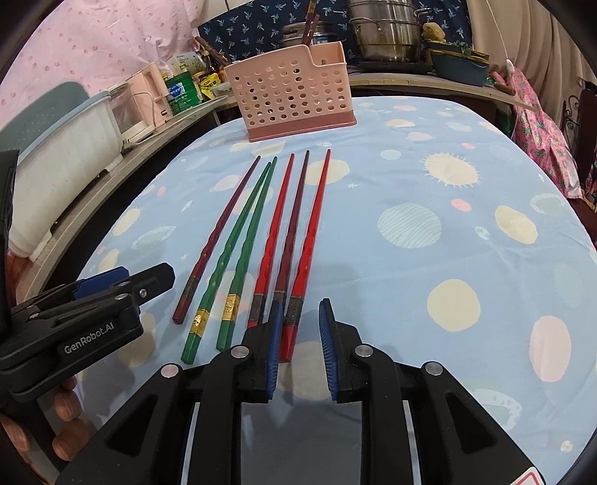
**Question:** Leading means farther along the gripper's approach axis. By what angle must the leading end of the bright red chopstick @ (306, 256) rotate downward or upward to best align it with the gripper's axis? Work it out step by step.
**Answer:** Ends: upper (328, 149); lower (283, 362)
Axis, lower to upper (right, down, forward): x=0.19, y=-0.73, z=0.66
Fingers: x=0.00, y=-0.22, z=0.98
Result: Turn it 35° down

